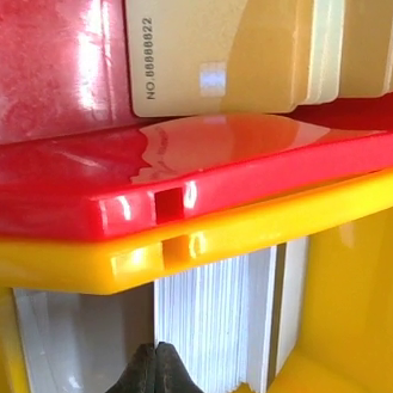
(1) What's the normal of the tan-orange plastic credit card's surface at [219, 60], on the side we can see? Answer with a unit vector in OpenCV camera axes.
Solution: x=0.11, y=0.33, z=-0.94
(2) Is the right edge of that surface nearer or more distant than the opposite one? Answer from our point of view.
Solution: More distant
